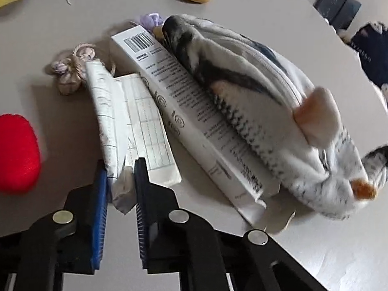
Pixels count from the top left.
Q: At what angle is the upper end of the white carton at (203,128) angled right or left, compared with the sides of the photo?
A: left by 37°
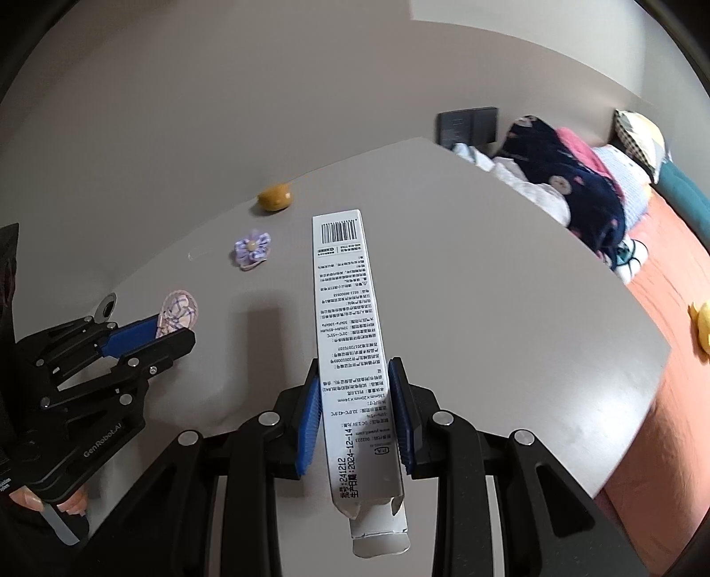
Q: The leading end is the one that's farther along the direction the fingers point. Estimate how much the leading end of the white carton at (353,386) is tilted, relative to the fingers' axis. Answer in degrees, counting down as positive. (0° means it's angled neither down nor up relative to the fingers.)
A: -49
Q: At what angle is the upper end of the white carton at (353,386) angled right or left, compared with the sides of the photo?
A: left by 7°
